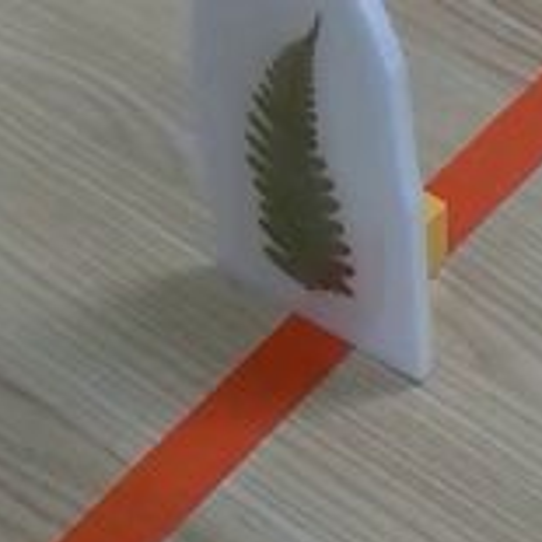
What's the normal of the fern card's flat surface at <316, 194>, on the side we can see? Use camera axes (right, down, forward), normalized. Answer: [-0.57, 0.63, -0.52]
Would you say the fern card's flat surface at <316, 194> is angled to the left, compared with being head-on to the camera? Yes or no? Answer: yes
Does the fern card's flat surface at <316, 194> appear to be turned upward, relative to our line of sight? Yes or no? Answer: no
